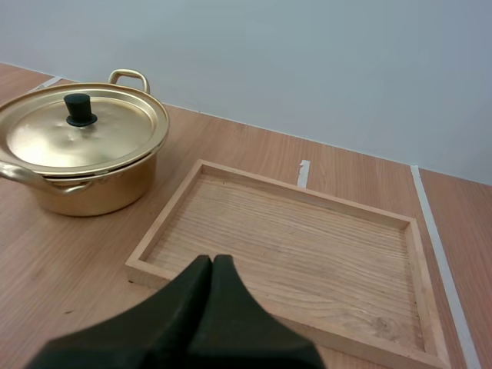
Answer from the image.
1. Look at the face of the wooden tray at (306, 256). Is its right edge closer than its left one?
no
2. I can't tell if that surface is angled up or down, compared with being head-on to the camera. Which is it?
up
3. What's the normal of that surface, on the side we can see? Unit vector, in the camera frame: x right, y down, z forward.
x=0.12, y=-0.74, z=-0.66
